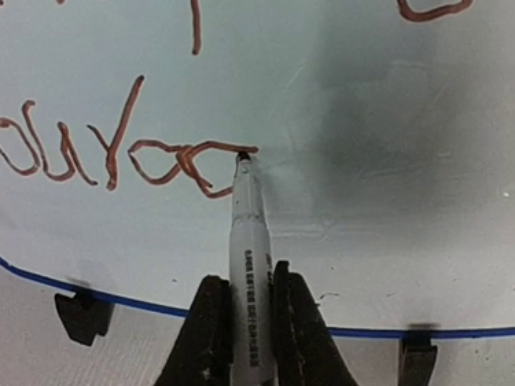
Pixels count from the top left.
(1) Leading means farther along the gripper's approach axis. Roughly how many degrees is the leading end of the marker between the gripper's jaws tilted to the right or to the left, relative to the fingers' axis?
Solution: 1° to the left
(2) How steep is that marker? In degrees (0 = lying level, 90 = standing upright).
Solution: 35°
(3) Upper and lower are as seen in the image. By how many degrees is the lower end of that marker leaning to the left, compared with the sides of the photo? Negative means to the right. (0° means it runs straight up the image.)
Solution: -2
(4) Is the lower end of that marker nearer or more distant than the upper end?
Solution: nearer
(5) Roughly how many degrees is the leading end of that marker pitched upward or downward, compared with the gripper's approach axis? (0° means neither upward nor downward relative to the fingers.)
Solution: 5° downward
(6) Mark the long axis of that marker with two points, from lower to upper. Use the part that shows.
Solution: [255, 385] and [245, 152]
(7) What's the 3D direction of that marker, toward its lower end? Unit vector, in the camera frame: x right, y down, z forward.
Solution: [0.04, 0.61, -0.79]
